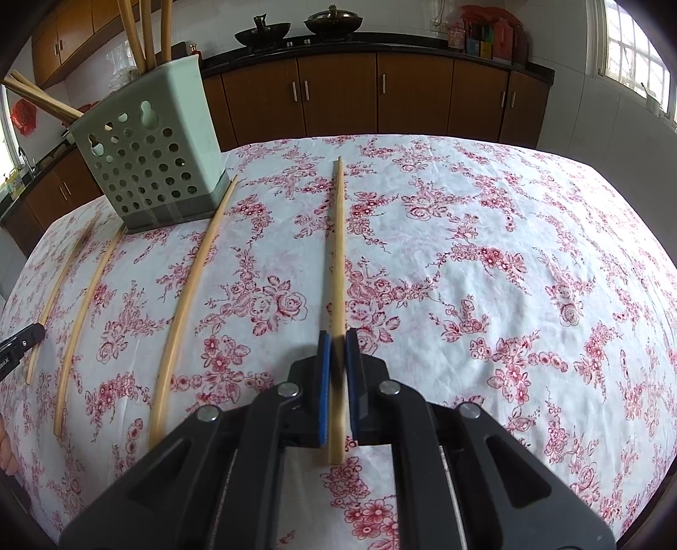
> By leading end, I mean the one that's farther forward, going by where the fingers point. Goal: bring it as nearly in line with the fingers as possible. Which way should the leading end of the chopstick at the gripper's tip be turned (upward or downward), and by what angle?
Turn it down by 36°.
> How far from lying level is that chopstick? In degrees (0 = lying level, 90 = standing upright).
0°.
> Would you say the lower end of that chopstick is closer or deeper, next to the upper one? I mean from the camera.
Closer.
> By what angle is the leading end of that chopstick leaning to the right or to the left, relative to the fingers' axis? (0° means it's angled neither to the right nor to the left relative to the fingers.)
Right by 1°.
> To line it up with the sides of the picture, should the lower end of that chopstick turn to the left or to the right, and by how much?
Turn it right by 1°.
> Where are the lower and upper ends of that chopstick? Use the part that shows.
(x=336, y=464) and (x=340, y=156)
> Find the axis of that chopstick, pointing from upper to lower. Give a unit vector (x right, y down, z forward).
x=-0.01, y=0.77, z=-0.64
